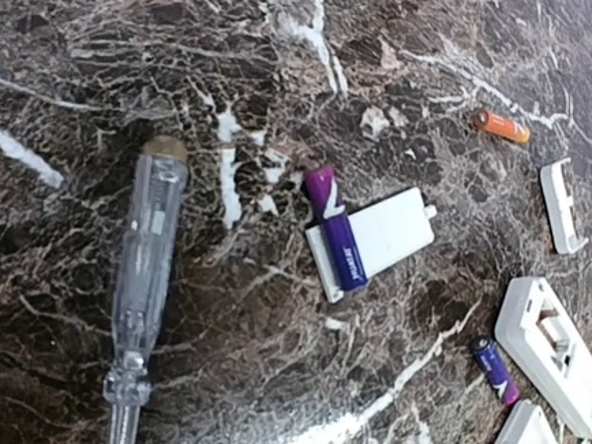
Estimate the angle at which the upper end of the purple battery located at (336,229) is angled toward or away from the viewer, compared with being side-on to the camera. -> 6 deg toward
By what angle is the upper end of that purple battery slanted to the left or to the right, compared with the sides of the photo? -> 18 deg left
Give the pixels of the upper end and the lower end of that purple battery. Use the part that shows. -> (316,169) and (355,289)
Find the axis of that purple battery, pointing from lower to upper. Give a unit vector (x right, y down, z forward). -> x=-0.32, y=-0.95, z=-0.06
